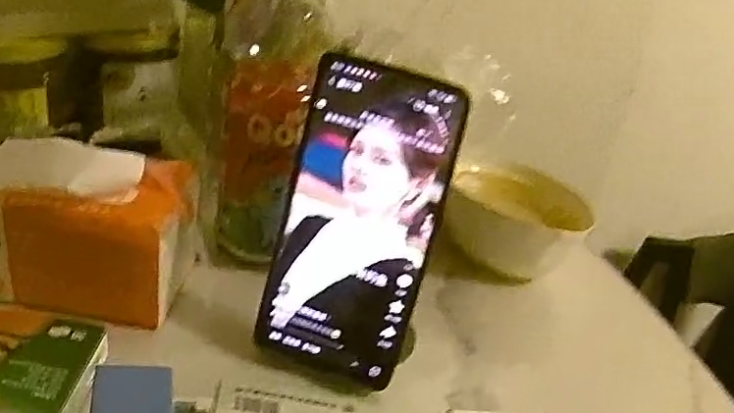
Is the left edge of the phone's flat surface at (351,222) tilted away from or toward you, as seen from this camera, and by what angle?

7 degrees away

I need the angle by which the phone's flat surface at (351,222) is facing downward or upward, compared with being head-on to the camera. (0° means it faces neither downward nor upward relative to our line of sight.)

2 degrees down

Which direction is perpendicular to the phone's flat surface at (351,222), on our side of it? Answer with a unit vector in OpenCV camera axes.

[-0.11, 0.01, -0.99]

